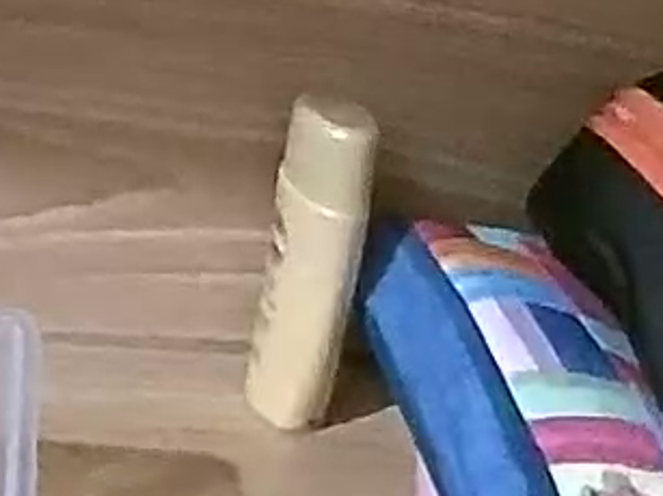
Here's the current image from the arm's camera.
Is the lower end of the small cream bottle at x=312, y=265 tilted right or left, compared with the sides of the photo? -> Left.
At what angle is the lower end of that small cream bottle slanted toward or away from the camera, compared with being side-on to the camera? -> Away from the camera by 25°.
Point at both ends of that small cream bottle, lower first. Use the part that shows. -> x=284, y=432 and x=335, y=98
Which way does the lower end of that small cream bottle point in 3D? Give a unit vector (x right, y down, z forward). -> [-0.16, 0.90, 0.40]
